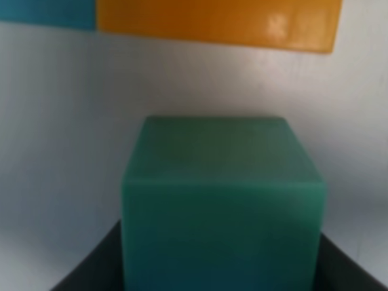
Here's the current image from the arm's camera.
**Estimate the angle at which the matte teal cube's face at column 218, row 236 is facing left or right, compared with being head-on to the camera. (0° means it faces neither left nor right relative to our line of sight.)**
5° right

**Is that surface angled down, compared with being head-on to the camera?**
yes

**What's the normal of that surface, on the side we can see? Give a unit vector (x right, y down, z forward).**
(0.02, 0.36, -0.93)

